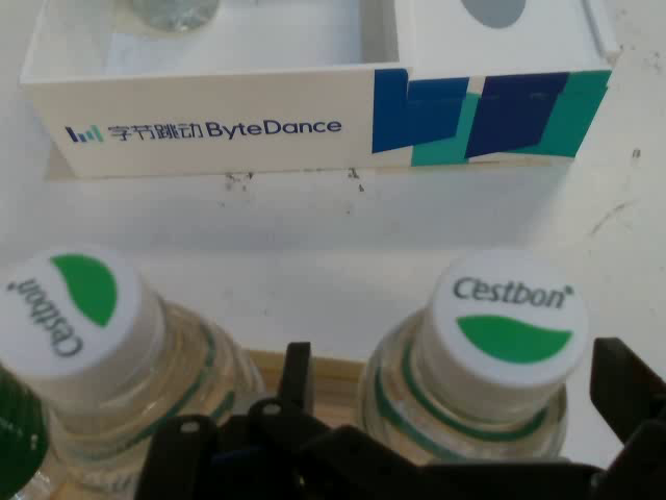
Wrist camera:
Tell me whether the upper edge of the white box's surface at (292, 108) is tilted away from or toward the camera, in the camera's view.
toward
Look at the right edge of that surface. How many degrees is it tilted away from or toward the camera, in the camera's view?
toward by 2°
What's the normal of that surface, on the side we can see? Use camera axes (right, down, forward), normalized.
[0.01, 0.87, -0.49]
